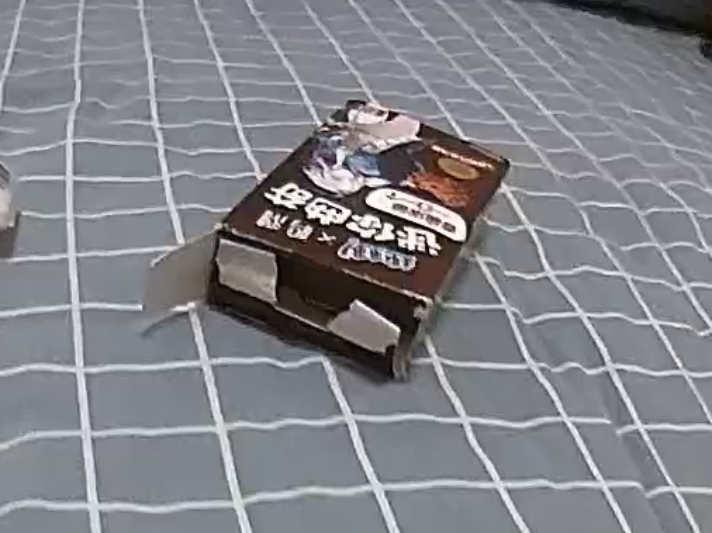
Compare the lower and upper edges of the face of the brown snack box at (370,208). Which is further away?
Upper
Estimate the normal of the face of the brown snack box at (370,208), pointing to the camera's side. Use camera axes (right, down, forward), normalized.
(0.18, -0.79, -0.59)
